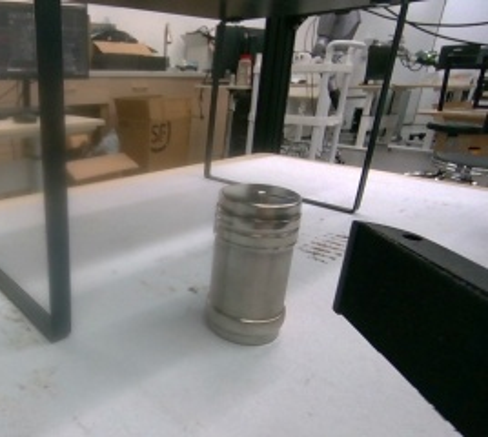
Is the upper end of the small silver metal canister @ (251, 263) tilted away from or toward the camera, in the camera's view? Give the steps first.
Ends: upper (260, 185); lower (242, 343)
Axis, lower to upper (right, down, forward): x=0.08, y=-0.94, z=-0.33
Result: Toward the camera
